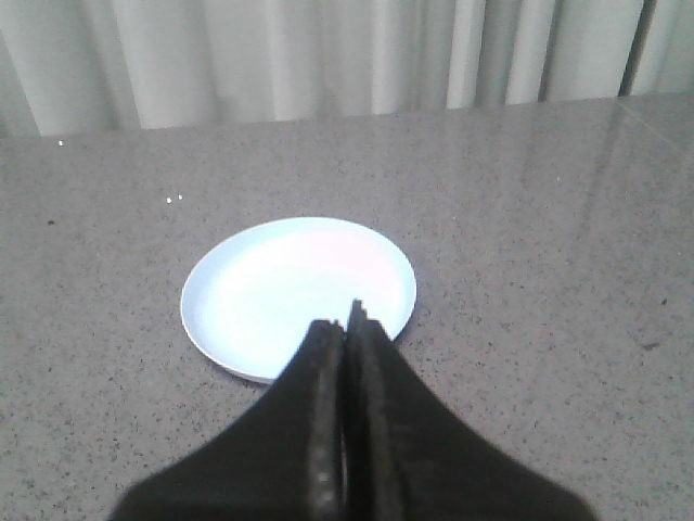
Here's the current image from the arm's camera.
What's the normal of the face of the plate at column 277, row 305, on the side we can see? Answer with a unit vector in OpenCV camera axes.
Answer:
[-0.01, -0.77, -0.64]
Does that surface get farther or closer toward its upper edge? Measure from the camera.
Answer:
Farther.
